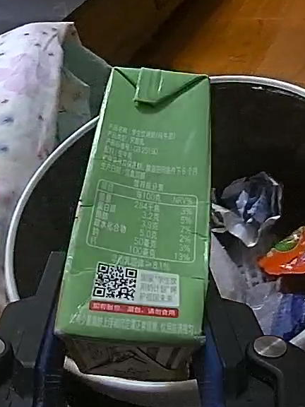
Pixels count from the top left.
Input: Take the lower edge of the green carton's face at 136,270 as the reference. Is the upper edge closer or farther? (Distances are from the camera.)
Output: farther
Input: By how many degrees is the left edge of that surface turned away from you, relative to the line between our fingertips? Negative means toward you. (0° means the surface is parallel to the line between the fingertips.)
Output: -5
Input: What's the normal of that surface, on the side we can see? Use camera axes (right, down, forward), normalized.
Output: [0.14, -0.59, -0.80]
